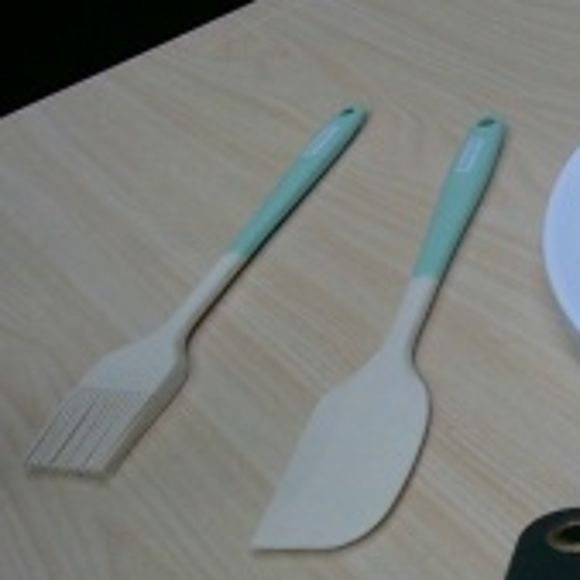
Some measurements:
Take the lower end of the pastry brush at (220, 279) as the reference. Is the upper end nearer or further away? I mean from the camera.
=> Further away
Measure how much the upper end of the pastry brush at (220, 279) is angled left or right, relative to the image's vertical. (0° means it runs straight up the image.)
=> 39 degrees right
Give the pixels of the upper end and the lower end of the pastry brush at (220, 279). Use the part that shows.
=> (360, 106) and (57, 478)
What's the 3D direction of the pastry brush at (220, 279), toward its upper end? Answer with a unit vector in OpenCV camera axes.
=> (0.46, -0.72, 0.53)
